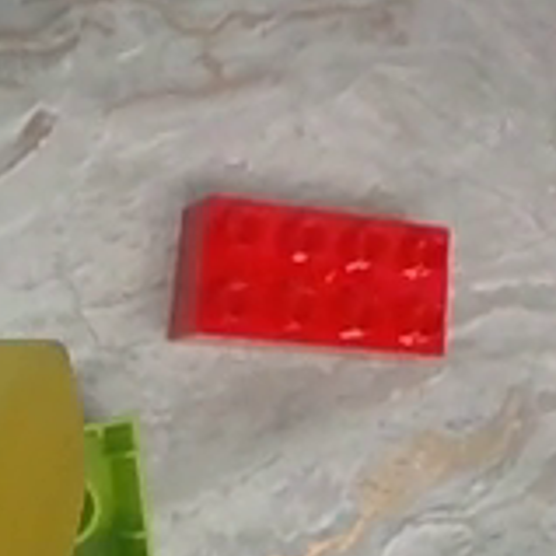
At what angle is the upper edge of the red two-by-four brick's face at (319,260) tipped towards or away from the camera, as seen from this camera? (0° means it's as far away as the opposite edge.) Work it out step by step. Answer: Normal (right, down, forward): x=0.33, y=-0.08, z=-0.94
Result: away from the camera by 5 deg
